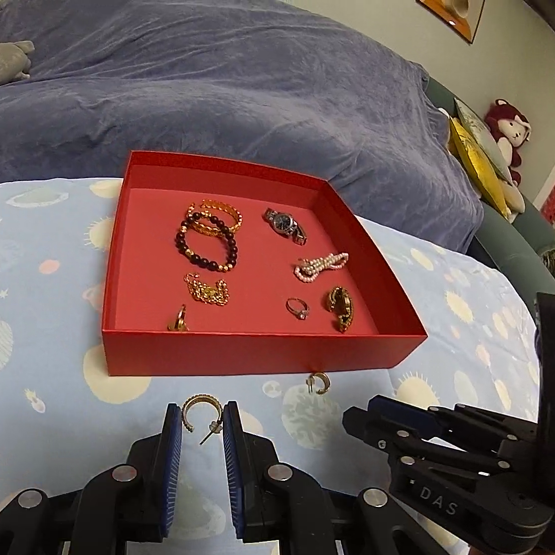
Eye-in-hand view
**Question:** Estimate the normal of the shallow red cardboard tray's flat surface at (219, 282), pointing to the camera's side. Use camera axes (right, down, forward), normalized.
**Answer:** x=0.35, y=-0.69, z=-0.63

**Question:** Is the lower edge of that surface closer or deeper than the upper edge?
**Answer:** closer

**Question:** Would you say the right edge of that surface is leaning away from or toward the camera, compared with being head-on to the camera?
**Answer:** away from the camera

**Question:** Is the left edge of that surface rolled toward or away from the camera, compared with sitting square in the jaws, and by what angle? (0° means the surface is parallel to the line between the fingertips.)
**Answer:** toward the camera by 10 degrees

